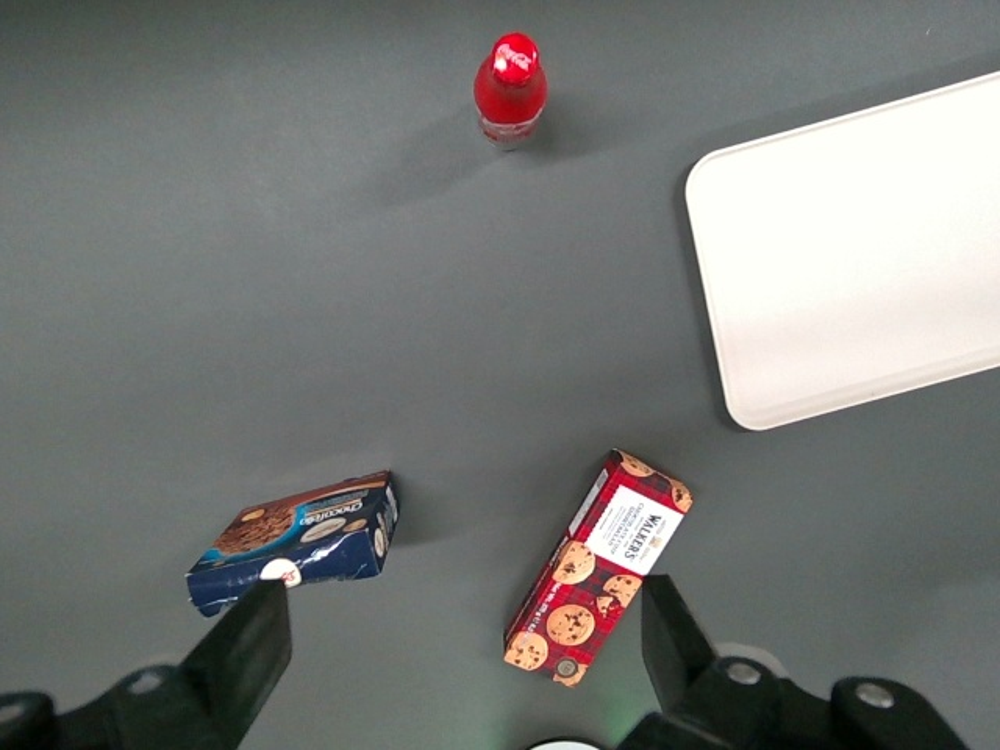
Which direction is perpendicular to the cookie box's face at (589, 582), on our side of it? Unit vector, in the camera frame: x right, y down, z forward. [0.00, 0.20, -0.98]
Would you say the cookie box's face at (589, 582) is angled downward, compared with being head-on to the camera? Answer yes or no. Yes.
